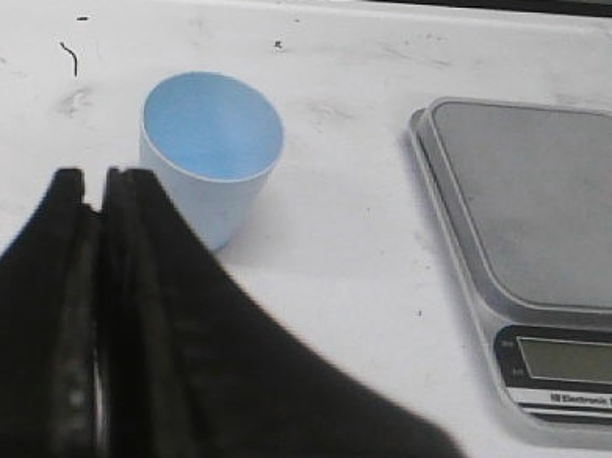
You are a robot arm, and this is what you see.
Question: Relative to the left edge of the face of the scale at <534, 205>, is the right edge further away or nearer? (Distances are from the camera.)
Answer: further away

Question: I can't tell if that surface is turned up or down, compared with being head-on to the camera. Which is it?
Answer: up

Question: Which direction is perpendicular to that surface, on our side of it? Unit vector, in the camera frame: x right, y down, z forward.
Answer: x=0.27, y=-0.55, z=-0.79

